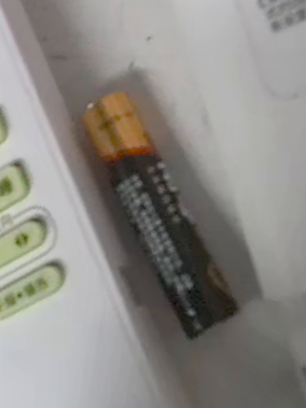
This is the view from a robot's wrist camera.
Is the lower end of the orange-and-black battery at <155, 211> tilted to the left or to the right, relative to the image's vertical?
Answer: right
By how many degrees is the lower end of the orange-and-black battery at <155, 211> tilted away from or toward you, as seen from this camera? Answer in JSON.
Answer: {"direction": "toward", "degrees": 10}
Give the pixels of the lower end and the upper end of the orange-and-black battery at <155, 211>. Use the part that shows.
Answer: <213, 327> and <99, 99>
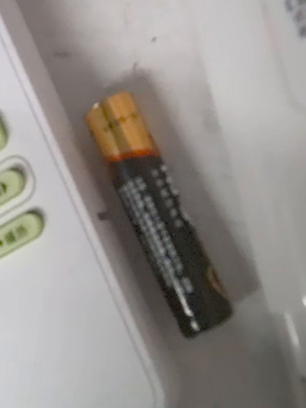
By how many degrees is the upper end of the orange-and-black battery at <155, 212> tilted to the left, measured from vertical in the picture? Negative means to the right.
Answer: 25
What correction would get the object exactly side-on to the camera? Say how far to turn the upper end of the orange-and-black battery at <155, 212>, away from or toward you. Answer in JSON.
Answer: {"turn": "toward", "degrees": 3}
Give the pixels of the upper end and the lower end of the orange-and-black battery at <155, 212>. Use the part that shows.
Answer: <103, 98> and <209, 330>
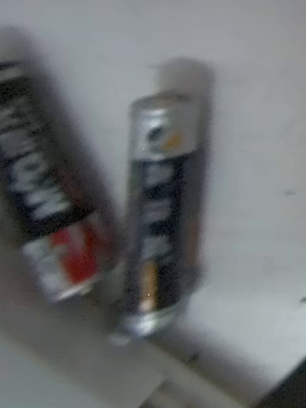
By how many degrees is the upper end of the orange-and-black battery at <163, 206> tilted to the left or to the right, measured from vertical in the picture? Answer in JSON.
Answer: {"direction": "right", "degrees": 4}
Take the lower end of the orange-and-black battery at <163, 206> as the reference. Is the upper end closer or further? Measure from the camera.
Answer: closer
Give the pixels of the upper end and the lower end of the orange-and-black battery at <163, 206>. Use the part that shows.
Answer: <172, 92> and <154, 333>
